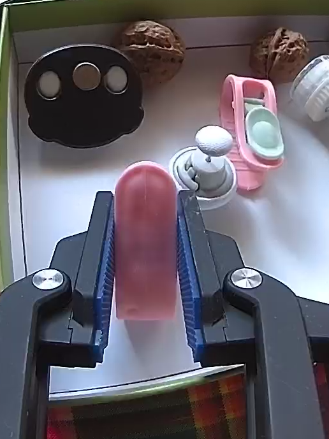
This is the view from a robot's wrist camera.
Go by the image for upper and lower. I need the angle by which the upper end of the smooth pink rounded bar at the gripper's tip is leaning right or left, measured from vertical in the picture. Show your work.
Ends: upper x=143, y=162; lower x=146, y=320
Result: left by 1 degree
